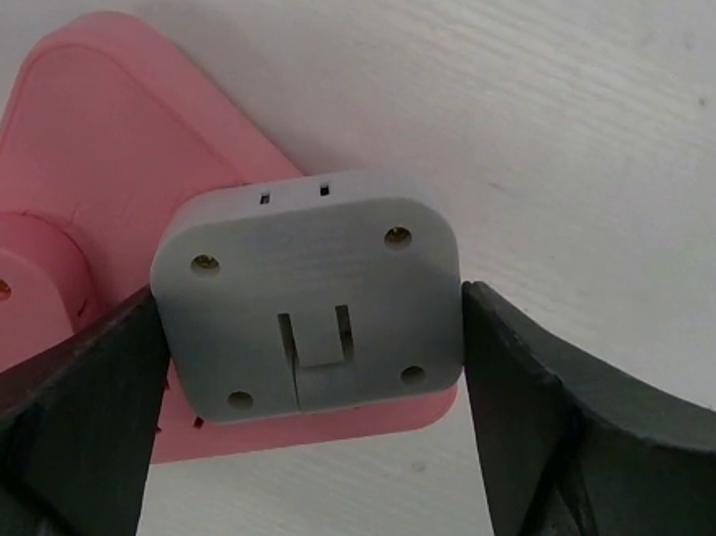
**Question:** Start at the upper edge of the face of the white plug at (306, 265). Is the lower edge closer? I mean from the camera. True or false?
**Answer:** False

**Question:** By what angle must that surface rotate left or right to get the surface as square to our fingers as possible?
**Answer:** Turn it 1° left

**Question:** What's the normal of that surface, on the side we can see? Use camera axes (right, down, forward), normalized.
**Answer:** x=0.03, y=0.47, z=-0.88

